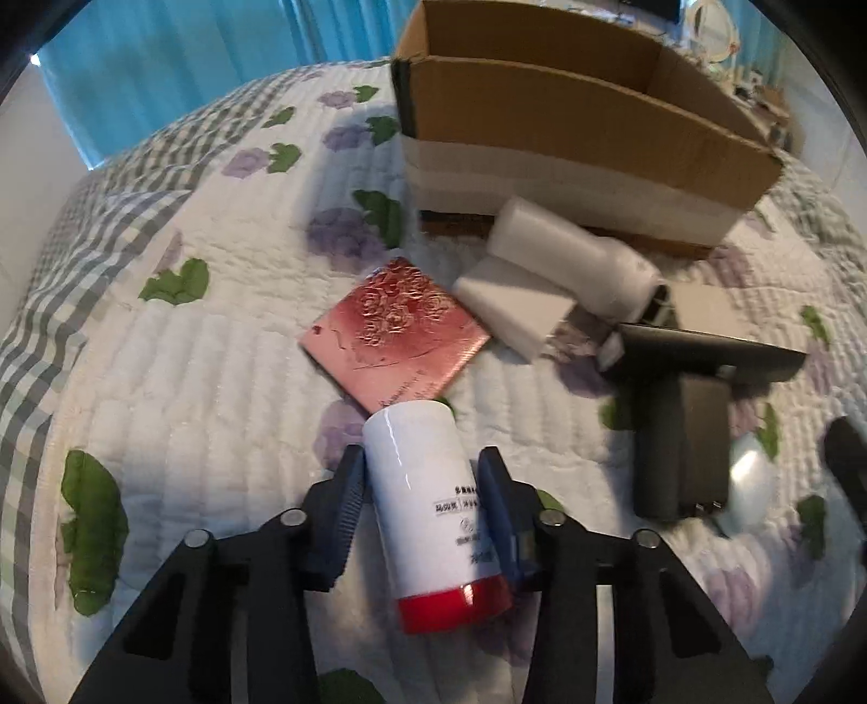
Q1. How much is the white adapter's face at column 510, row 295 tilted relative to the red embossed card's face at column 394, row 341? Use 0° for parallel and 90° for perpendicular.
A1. 18°.

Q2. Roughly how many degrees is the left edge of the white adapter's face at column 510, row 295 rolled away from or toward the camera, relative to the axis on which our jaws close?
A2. 11° away from the camera.

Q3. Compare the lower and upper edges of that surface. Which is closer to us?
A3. The lower edge.

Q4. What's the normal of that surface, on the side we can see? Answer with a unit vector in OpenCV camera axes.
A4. [-0.14, -0.25, -0.96]

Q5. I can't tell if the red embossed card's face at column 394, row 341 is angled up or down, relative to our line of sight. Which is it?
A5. Up.

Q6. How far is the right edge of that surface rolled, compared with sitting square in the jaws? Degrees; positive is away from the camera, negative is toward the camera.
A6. 5

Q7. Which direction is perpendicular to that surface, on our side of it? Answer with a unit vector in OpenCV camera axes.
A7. [0.14, -0.37, -0.92]

